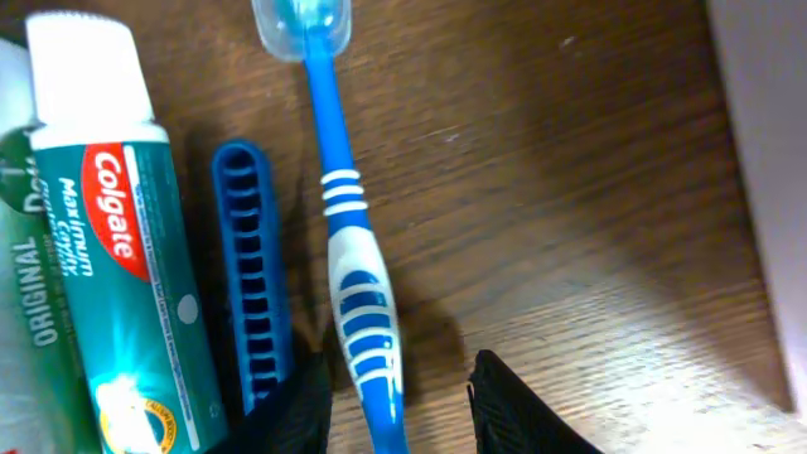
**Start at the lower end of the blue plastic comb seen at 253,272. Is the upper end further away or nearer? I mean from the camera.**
Nearer.

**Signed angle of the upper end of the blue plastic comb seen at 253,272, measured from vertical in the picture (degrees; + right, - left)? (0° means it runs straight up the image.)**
-8

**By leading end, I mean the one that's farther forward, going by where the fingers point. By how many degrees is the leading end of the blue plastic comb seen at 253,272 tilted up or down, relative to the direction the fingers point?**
70° up.

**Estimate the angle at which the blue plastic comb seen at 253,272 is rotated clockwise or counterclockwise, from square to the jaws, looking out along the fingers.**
7° counterclockwise.

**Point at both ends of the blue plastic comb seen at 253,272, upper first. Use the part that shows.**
234,141 and 273,407

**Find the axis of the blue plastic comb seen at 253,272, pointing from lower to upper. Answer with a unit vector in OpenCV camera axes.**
x=-0.10, y=-0.99, z=-0.10

